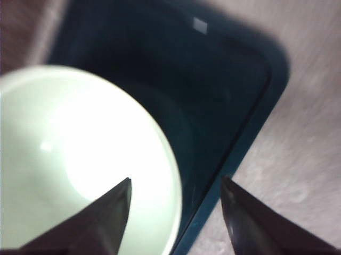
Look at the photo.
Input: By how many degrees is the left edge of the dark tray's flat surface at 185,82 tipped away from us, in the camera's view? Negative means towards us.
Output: 5
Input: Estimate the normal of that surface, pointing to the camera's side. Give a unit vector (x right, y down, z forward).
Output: x=-0.15, y=0.14, z=-0.98
